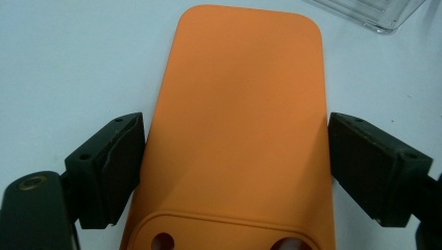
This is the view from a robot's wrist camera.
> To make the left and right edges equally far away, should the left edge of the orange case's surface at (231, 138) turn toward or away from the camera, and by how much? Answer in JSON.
{"turn": "away", "degrees": 3}
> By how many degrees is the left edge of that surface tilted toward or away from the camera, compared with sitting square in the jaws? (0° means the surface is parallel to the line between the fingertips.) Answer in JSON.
{"direction": "toward", "degrees": 1}
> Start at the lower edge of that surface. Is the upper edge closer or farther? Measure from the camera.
farther
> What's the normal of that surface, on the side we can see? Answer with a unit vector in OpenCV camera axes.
[0.01, -0.39, -0.92]
